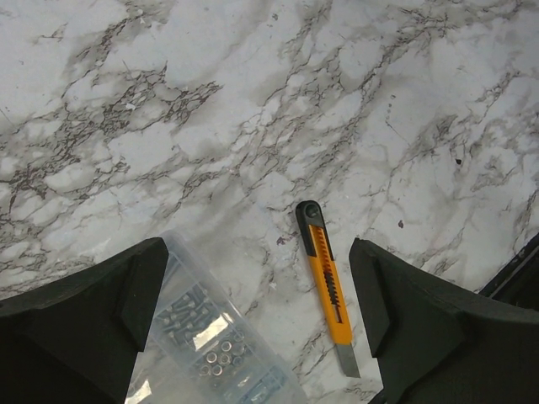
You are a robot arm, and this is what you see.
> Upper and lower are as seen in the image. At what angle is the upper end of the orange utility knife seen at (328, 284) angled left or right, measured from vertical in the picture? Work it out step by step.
Ends: upper (305, 201); lower (353, 378)
Result: left by 15 degrees
